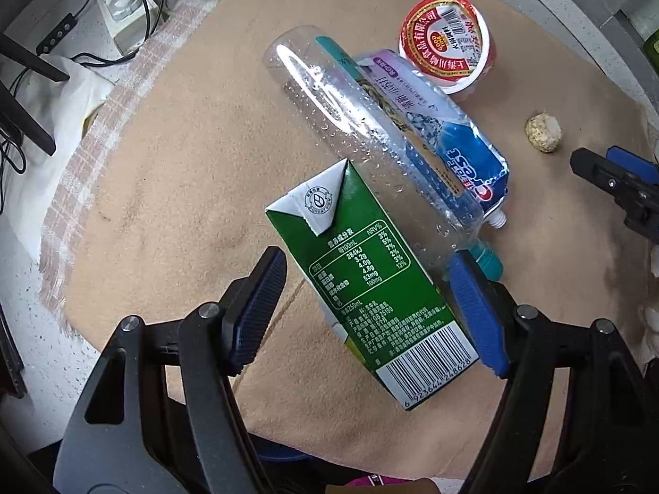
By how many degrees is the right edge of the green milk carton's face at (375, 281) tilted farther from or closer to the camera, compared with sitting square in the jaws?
0 degrees
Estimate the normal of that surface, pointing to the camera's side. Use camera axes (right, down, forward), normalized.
x=-0.11, y=0.04, z=-0.99
